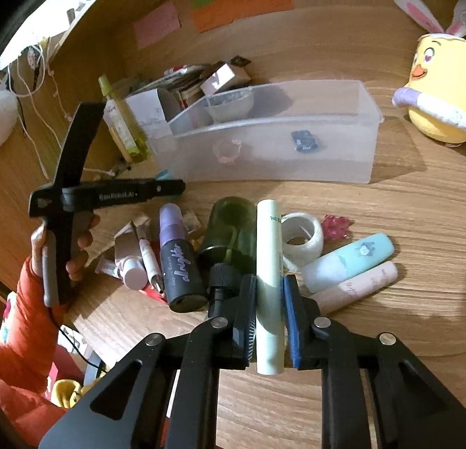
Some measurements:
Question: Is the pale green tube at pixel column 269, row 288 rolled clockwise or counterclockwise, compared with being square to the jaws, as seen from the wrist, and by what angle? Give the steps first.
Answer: Ends: upper column 268, row 199; lower column 270, row 375
Axis, lower to upper (right, down, forward): x=0.05, y=-0.91, z=0.40
Fingers: x=0.15, y=-0.23, z=0.96
Result: counterclockwise by 1°

